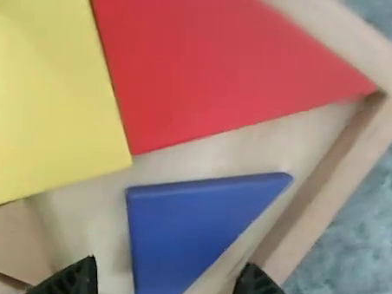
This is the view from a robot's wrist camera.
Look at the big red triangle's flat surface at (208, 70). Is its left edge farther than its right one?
no
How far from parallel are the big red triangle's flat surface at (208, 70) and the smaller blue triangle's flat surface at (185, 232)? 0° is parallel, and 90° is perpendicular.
5 deg
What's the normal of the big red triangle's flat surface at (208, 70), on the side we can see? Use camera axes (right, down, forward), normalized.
(0.25, 0.17, -0.95)
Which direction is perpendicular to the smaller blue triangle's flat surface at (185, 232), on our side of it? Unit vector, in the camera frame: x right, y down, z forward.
(0.26, 0.25, -0.93)
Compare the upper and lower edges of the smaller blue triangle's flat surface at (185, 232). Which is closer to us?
upper
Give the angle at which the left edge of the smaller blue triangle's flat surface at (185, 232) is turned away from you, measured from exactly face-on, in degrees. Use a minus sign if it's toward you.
-15
